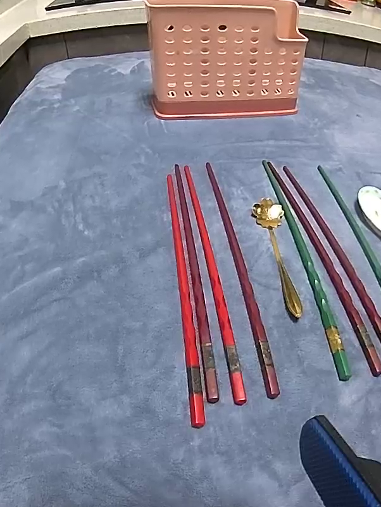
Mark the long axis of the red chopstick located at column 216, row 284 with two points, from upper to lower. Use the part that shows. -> column 185, row 165 and column 241, row 404
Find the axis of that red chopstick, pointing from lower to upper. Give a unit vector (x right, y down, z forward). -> (-0.15, -0.74, 0.66)
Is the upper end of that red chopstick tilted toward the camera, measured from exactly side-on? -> No
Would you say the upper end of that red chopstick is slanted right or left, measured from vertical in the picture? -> Left
